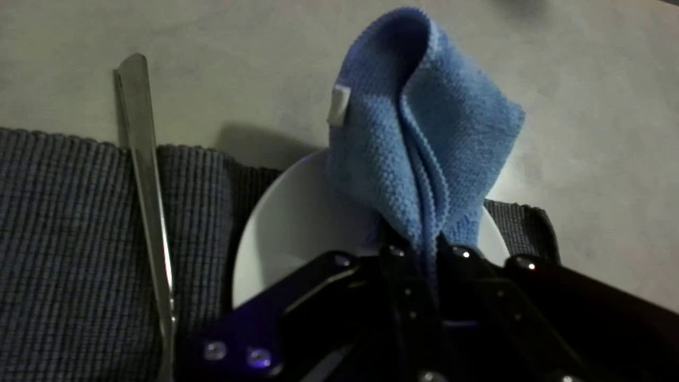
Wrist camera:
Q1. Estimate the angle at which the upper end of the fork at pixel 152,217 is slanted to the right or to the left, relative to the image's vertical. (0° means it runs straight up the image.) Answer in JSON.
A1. {"direction": "left", "degrees": 9}

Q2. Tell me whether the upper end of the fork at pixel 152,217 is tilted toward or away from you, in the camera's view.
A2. away

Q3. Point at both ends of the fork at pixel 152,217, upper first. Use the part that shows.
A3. 127,53 and 176,380

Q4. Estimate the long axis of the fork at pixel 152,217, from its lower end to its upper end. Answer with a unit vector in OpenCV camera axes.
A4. [-0.27, -0.93, 0.26]

